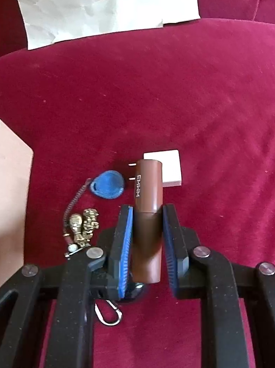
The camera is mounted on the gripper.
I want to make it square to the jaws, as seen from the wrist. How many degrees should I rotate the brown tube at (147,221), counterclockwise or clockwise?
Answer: turn it 3 deg counterclockwise
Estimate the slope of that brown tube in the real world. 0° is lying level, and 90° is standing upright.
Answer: 2 deg
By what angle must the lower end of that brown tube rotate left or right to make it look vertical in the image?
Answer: turn it 3 deg right
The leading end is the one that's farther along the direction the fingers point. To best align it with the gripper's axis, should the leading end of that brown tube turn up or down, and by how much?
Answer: turn it 54 deg down
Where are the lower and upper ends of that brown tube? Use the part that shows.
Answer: (144,283) and (151,159)
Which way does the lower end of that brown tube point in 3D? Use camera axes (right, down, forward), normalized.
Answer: (-0.07, 0.97, -0.23)
